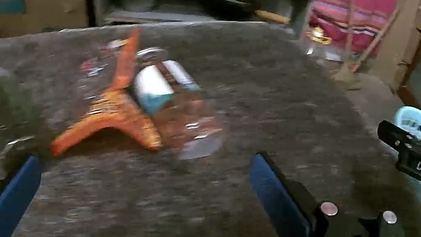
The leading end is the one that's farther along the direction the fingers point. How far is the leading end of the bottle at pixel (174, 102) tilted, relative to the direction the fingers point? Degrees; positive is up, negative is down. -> 29
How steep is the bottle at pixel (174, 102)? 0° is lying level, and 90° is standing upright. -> 5°
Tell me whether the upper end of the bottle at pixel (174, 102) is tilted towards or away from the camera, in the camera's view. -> Away from the camera
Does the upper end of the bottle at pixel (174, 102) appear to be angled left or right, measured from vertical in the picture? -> Left
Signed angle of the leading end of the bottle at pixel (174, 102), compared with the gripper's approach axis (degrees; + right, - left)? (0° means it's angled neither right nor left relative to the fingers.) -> -23
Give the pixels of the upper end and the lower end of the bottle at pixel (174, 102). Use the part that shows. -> (142, 49) and (206, 156)
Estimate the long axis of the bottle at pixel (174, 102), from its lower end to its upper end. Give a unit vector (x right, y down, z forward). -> [-0.50, -0.74, 0.46]
